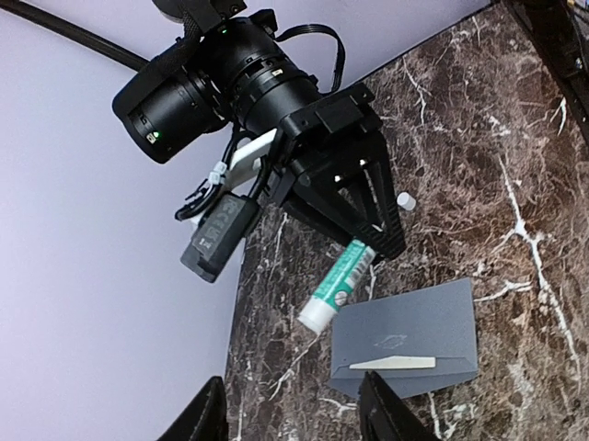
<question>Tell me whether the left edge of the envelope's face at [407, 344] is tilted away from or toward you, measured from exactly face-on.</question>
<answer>Away.</answer>
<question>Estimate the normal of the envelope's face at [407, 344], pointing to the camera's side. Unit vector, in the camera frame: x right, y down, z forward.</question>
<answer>[-0.75, -0.35, -0.57]</answer>
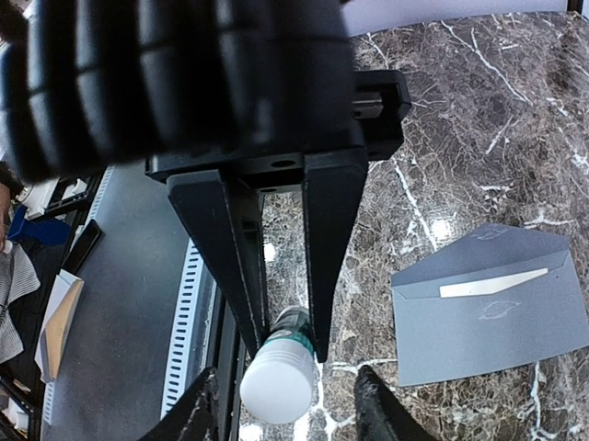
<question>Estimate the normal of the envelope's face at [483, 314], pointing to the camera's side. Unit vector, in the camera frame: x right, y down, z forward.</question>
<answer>[-0.37, -0.45, -0.81]</answer>
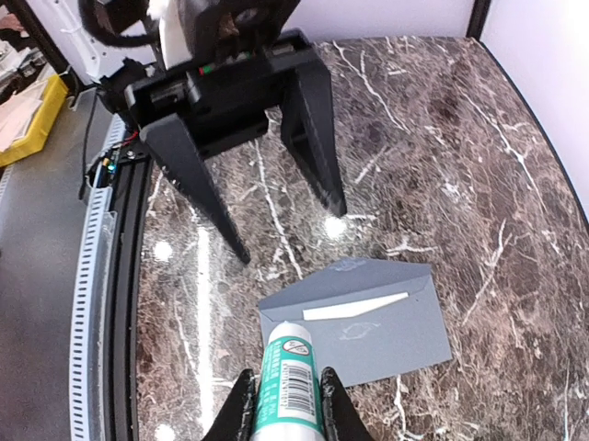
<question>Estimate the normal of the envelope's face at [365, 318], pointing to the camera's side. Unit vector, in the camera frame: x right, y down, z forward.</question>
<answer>[-0.09, -0.42, -0.90]</answer>
